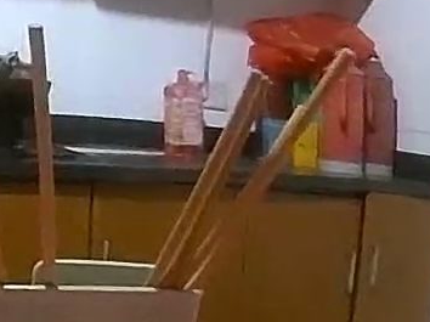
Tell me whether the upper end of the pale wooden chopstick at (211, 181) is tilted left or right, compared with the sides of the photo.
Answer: right
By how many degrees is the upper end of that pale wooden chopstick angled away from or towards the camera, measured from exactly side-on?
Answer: 3 deg towards
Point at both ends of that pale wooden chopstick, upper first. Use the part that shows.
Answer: (262, 74) and (154, 286)
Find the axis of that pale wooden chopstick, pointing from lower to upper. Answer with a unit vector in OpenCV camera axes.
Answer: (0.48, -0.88, -0.02)
